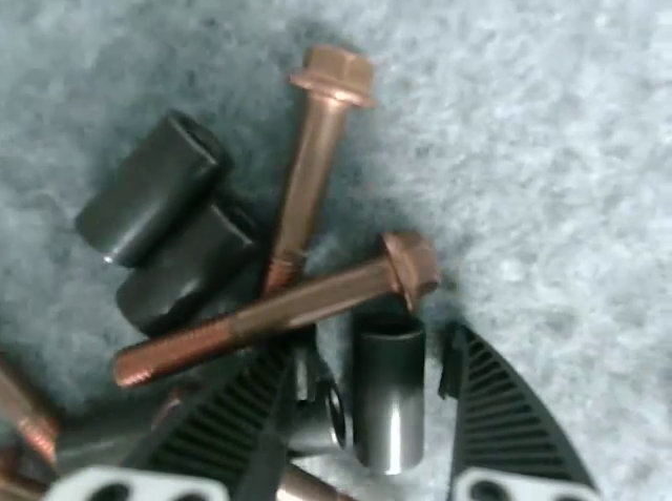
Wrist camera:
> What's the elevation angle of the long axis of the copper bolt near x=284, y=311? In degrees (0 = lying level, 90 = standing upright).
1 degree
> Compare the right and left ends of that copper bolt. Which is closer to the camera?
the right end
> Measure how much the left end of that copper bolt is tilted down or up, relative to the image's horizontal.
down by 20 degrees
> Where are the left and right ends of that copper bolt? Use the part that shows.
x=114, y=375 and x=435, y=256
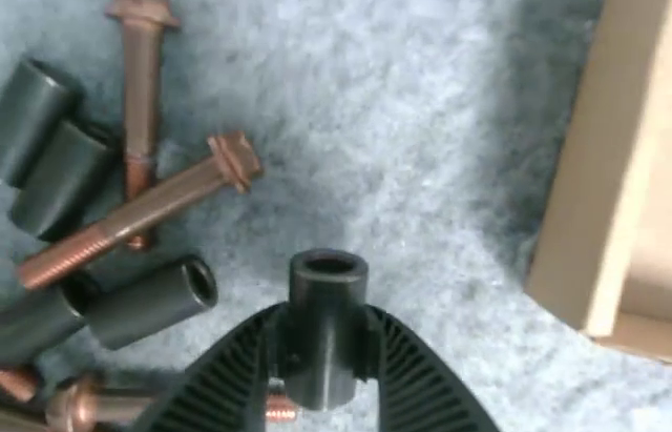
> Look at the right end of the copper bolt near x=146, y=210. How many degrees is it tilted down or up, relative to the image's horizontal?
up by 30 degrees
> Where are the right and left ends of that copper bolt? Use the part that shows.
x=253, y=149 and x=22, y=283
